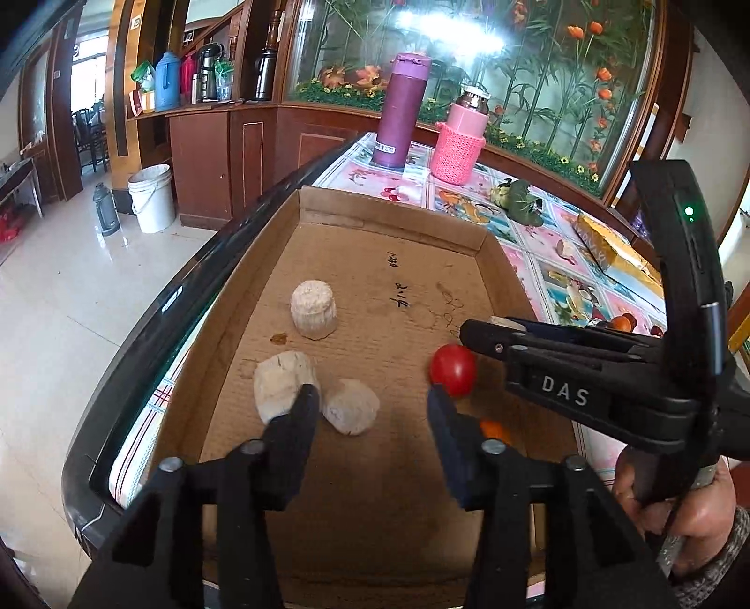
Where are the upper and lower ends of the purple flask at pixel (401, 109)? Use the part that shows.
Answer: (416, 54) and (386, 167)
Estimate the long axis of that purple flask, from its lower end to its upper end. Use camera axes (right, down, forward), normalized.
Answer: x=0.20, y=-0.69, z=-0.69
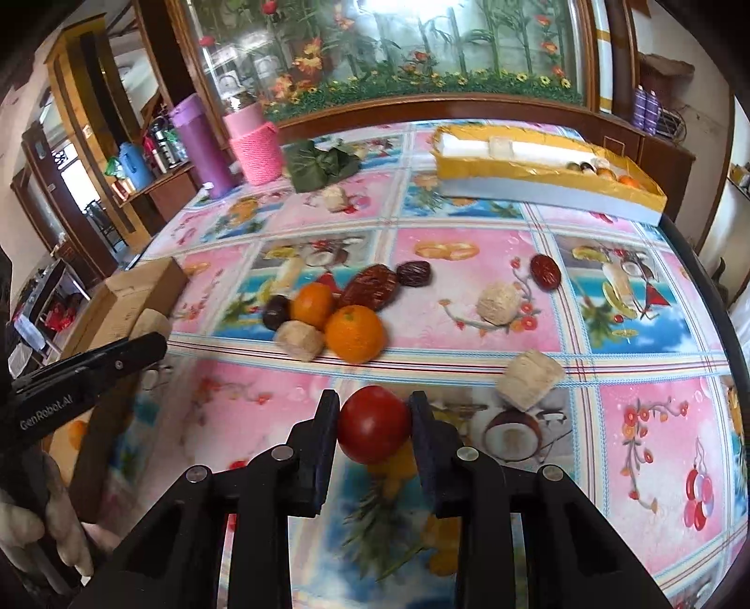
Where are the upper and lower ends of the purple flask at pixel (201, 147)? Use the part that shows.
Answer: (181, 100) and (224, 195)
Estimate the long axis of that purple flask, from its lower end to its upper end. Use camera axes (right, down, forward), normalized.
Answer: x=-0.19, y=-0.67, z=-0.71
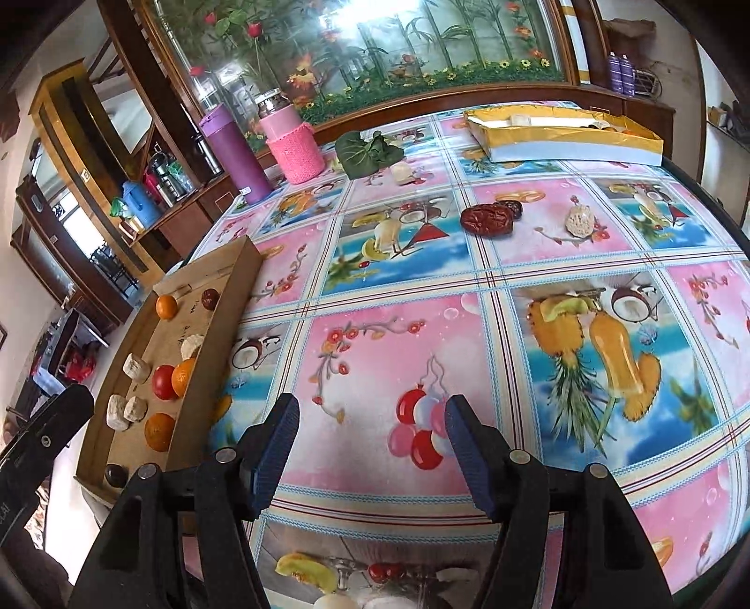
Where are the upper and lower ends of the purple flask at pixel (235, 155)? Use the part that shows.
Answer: (210, 111) and (261, 199)
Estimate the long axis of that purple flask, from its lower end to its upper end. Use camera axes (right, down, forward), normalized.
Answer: x=-0.32, y=-0.67, z=-0.67
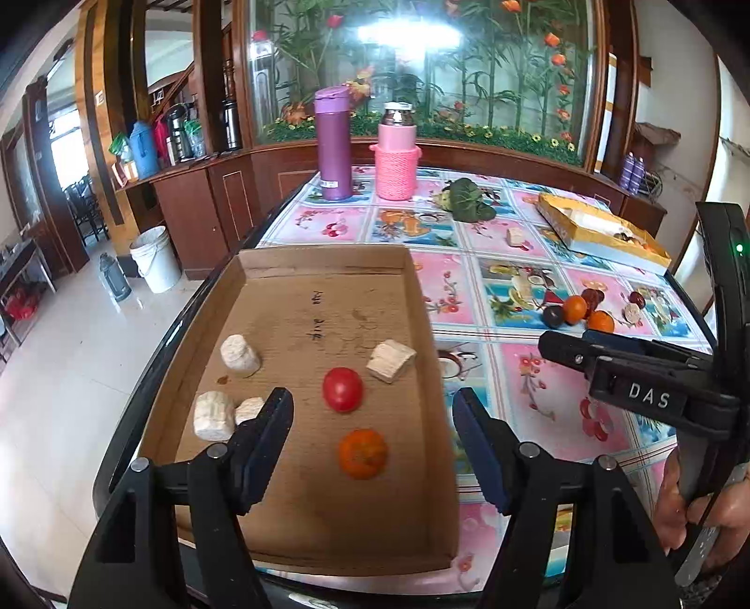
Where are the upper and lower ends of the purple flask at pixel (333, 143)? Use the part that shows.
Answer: (329, 86) and (339, 200)
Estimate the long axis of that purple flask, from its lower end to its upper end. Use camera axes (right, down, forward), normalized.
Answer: x=-0.03, y=-0.75, z=-0.66
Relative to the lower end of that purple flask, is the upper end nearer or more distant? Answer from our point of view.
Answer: Nearer
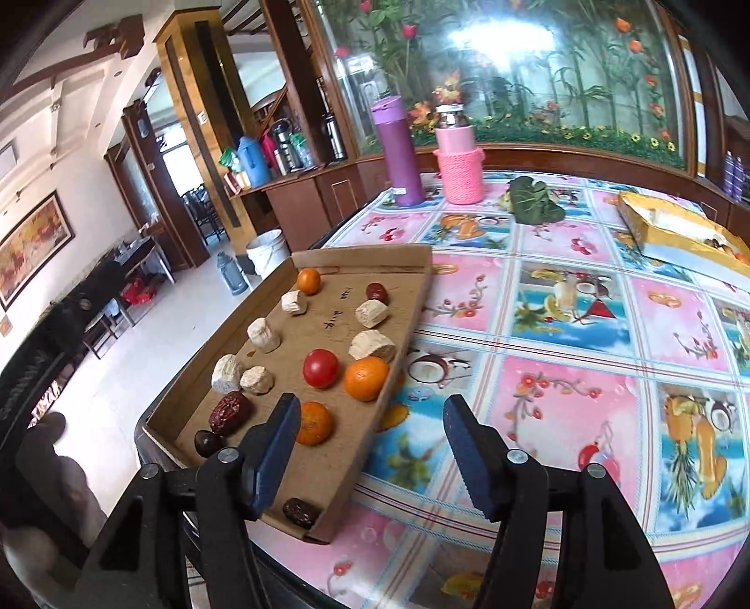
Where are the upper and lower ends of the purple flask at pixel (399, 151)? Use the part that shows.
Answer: (385, 97) and (411, 206)
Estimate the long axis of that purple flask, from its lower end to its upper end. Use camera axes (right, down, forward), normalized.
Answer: x=-0.24, y=-0.78, z=-0.59
